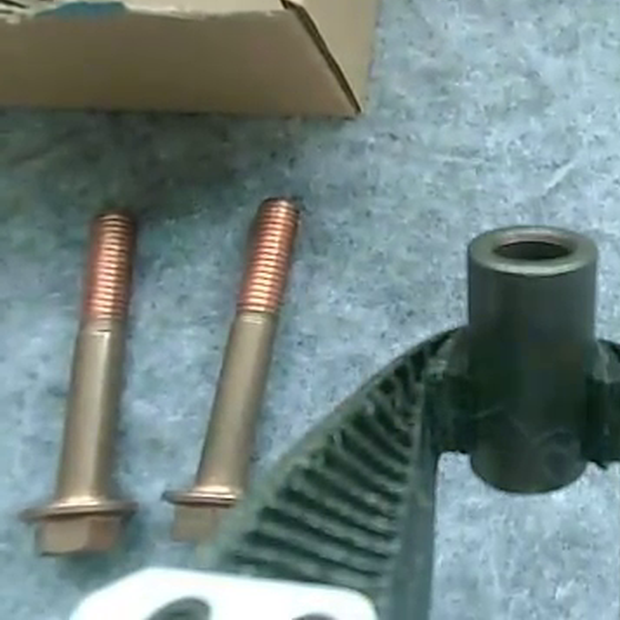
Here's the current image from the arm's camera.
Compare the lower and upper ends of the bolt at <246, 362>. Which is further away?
upper
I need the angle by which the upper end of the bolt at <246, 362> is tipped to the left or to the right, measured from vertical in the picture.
12° right
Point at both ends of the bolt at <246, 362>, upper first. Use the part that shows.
<281, 199> and <208, 543>
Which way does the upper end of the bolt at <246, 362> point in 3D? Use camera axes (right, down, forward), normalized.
x=0.15, y=-0.96, z=0.22
